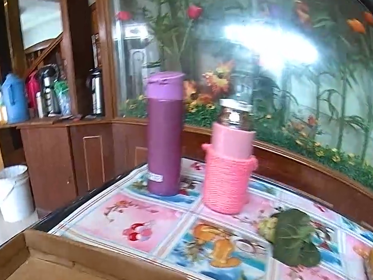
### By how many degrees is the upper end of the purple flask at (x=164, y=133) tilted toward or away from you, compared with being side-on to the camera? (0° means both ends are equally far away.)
11 degrees toward me

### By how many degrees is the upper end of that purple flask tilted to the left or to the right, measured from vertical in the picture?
2 degrees to the right

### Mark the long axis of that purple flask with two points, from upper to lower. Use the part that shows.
(x=164, y=70) and (x=161, y=196)

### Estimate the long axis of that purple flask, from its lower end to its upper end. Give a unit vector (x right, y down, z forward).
[0.10, -0.97, -0.20]

